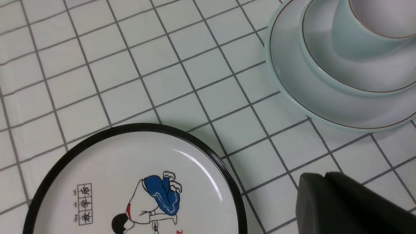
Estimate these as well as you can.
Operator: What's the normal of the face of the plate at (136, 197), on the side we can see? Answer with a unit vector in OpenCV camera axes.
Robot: (0.01, -0.31, -0.95)
